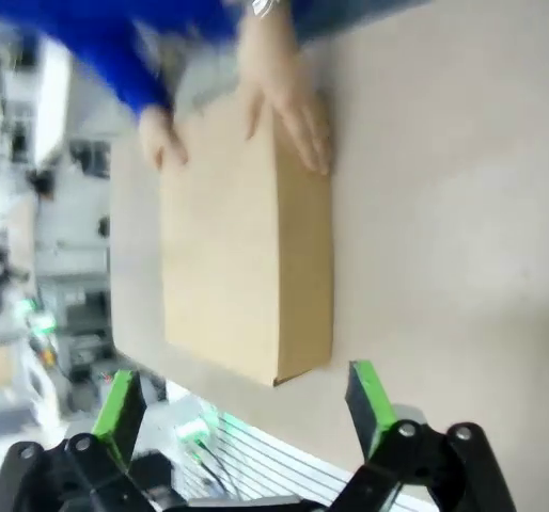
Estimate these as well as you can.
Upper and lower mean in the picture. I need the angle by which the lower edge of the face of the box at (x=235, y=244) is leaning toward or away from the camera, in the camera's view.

toward by 2°

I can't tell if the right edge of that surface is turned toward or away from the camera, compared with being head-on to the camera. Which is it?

toward

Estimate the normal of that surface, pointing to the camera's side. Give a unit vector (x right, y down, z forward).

(-0.69, 0.00, -0.72)

